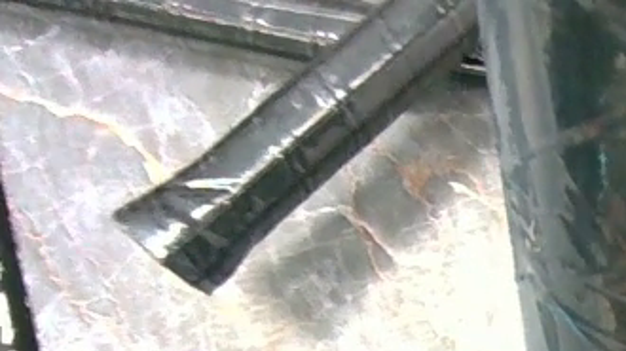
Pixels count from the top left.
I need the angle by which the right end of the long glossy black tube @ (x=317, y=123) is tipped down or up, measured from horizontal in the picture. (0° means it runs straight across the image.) up by 39 degrees
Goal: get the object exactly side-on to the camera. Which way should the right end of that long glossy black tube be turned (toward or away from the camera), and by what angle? turn it toward the camera by 3 degrees
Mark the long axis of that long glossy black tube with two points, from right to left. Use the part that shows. (x=471, y=1) and (x=152, y=255)
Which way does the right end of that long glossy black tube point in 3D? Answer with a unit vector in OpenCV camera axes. (0.74, -0.67, 0.01)
